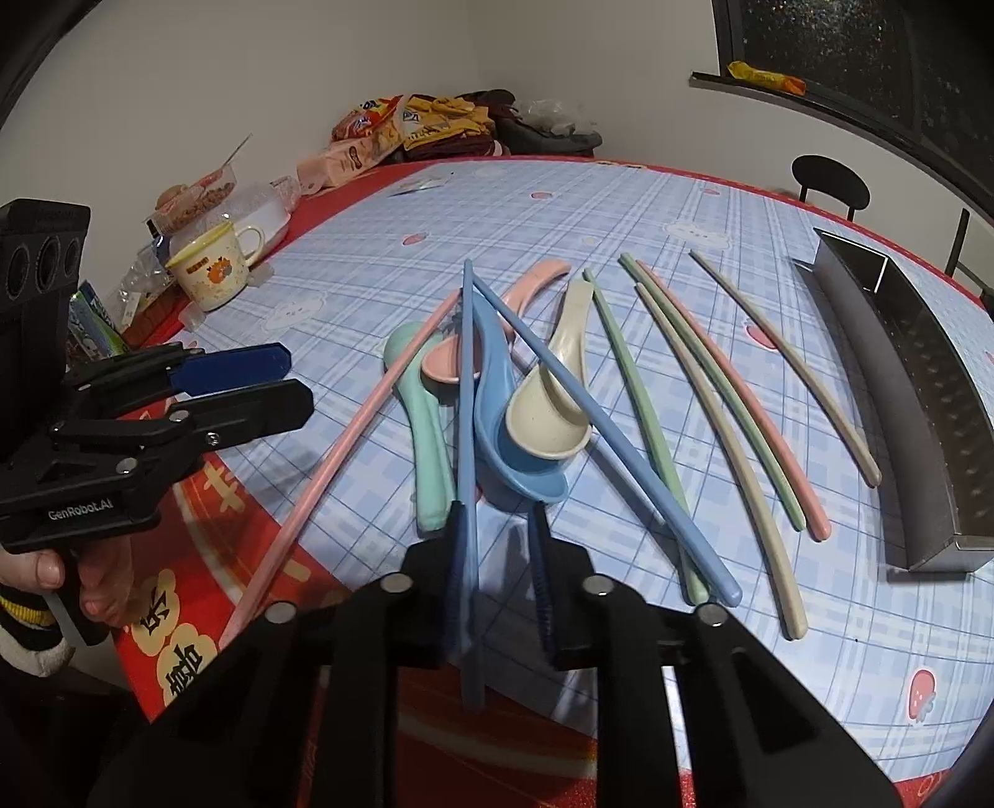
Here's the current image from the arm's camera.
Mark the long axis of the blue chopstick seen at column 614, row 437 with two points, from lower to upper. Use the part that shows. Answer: column 738, row 604 and column 475, row 278
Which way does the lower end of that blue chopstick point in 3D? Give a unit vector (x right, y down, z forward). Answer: x=0.44, y=0.67, z=-0.60
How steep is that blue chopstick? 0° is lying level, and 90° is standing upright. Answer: 4 degrees
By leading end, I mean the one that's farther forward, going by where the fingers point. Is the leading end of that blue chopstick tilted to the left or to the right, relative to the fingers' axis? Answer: to the left
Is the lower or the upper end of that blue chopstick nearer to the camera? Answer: the lower end
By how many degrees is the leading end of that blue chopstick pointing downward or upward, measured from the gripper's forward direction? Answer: 35 degrees upward
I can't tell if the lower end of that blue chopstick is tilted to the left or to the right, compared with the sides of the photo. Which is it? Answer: to the right
